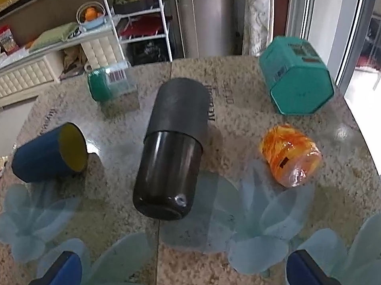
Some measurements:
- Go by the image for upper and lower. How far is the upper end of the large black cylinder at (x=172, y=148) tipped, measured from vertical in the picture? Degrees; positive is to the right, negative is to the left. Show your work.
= Ends: upper (x=186, y=78); lower (x=159, y=219)
Result: 11
